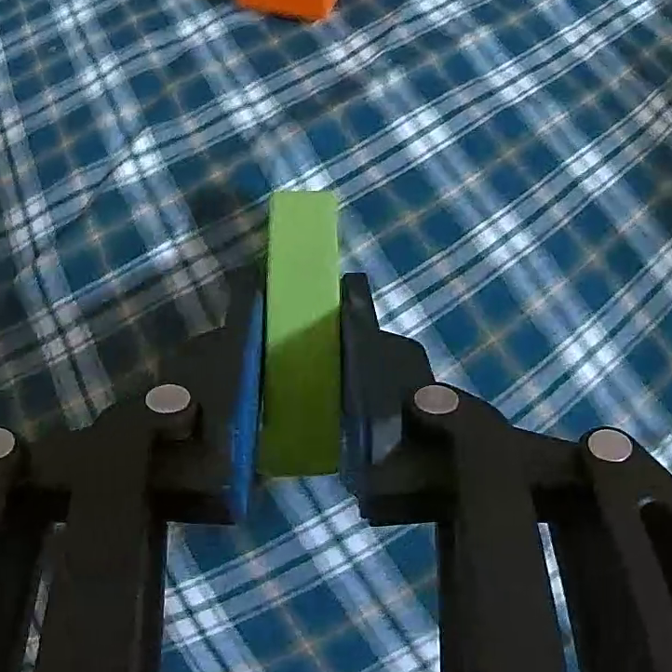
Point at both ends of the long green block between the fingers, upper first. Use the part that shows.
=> (307,191) and (297,477)
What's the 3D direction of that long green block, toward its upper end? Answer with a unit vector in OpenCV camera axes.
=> x=0.01, y=-0.99, z=0.16
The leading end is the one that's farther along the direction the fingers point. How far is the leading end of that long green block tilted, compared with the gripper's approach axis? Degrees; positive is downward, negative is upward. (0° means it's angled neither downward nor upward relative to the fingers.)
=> -46
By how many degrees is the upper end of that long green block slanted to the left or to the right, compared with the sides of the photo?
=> 2° right
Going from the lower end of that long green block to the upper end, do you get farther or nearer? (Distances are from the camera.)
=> farther
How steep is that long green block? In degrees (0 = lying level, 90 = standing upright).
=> 6°
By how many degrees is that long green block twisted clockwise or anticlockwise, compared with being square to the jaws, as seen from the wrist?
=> 3° clockwise
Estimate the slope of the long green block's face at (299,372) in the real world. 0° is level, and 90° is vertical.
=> 7°
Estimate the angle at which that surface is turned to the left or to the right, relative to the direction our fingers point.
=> 4° left
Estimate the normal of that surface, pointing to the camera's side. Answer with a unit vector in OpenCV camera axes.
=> x=0.02, y=-0.14, z=-0.99
